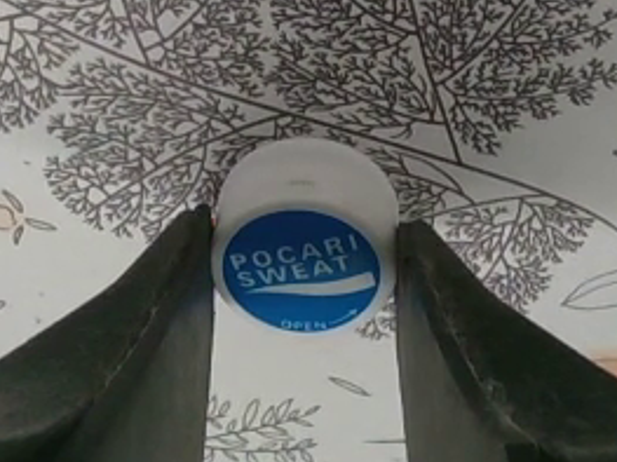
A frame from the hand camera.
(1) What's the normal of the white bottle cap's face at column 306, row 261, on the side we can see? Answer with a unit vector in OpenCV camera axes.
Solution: x=0.04, y=0.51, z=-0.86
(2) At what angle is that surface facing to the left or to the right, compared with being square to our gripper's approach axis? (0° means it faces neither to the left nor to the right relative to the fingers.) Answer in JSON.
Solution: {"direction": "right", "degrees": 3}
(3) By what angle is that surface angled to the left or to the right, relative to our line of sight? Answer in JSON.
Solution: {"direction": "right", "degrees": 2}
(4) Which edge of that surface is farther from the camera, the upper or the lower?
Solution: Lower
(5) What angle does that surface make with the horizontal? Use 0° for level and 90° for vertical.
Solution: 9 deg
